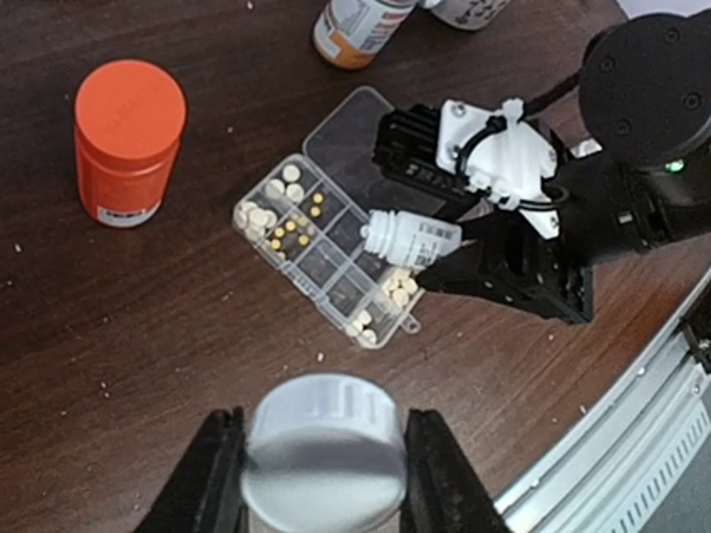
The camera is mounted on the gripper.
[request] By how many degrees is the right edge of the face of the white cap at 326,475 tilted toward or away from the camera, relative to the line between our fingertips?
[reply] Toward the camera by 3 degrees.
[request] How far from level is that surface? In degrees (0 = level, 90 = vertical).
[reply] 39 degrees.
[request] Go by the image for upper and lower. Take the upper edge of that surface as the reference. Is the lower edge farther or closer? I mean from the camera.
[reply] Farther.
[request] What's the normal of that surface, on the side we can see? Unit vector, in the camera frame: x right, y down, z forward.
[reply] (0.01, 0.28, -0.96)
